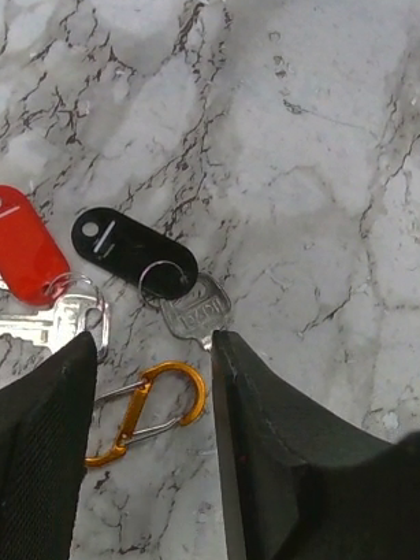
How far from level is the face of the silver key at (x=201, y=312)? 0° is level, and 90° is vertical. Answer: 1 deg
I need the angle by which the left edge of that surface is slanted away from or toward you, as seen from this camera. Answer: 13 deg toward
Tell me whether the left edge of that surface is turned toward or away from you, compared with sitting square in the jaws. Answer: toward
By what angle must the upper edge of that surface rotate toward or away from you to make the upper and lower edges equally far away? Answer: turn it 12 deg toward me
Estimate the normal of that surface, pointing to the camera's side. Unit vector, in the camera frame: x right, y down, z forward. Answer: [0.24, -0.26, -0.94]
